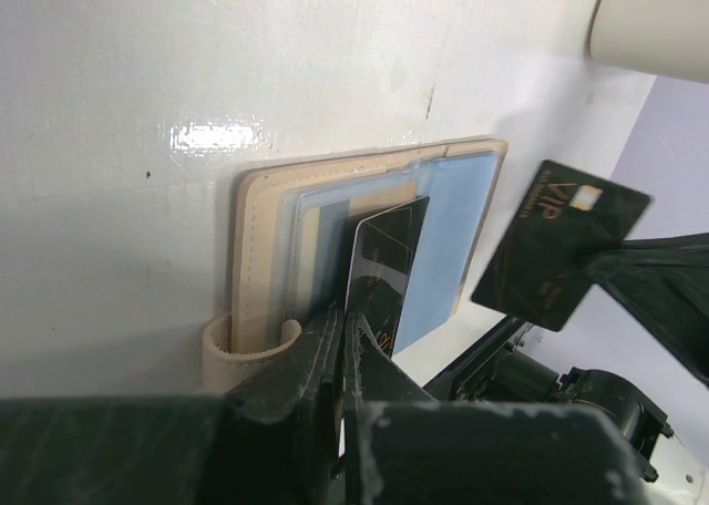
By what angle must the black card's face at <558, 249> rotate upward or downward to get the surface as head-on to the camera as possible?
turn it up by 19°

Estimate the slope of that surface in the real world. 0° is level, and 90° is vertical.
77°

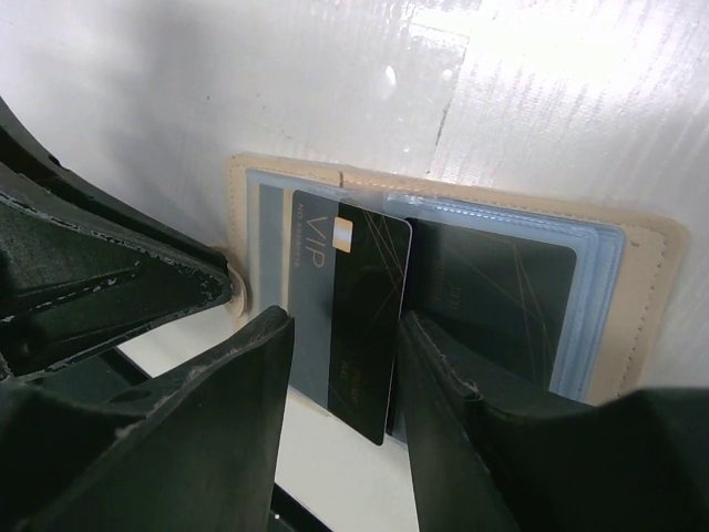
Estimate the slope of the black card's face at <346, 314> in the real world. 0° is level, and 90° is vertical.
7°

